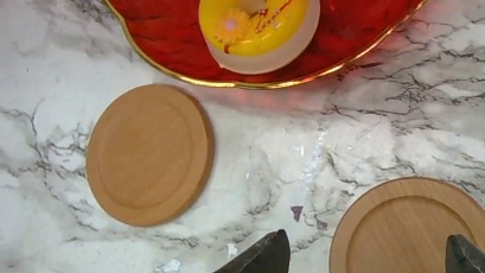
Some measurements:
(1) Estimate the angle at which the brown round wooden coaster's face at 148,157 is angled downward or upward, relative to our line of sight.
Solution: 13° up
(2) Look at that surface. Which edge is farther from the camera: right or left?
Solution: left
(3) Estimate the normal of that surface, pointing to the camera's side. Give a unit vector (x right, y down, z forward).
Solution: x=-0.51, y=-0.22, z=-0.83
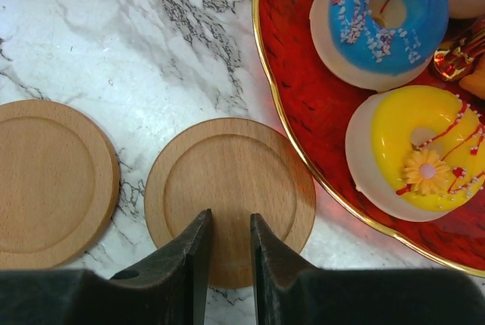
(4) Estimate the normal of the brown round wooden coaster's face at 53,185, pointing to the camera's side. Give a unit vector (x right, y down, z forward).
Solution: x=0.05, y=-0.18, z=-0.98
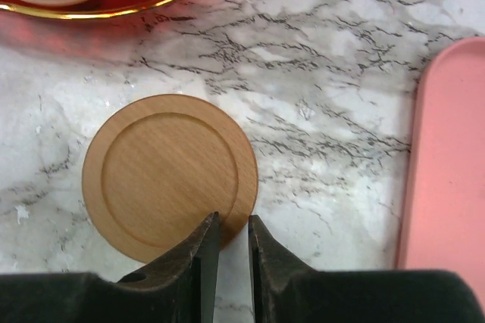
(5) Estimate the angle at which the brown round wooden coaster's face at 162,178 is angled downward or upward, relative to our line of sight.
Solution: 1° up
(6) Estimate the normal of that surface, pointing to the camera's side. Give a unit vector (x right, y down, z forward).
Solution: x=0.09, y=-0.06, z=-0.99
